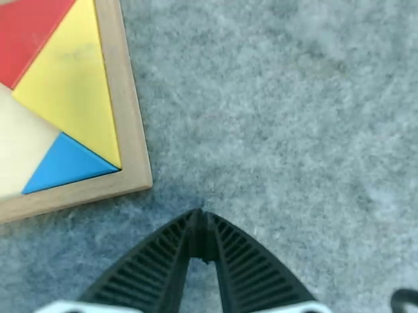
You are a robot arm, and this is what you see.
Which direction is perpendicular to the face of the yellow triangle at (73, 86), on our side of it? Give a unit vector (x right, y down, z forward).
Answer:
x=-0.16, y=-0.16, z=-0.97
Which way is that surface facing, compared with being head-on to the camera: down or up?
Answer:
up
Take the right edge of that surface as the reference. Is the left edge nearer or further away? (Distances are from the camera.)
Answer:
further away
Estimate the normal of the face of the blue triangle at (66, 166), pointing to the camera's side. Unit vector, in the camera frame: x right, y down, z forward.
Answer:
x=-0.17, y=-0.12, z=-0.98
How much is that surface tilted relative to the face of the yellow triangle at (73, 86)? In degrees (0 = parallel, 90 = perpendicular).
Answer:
2 degrees
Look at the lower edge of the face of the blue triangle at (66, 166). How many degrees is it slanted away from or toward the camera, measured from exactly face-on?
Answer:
toward by 6 degrees
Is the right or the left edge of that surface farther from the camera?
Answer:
left
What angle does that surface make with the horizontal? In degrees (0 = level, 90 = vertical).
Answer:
2 degrees
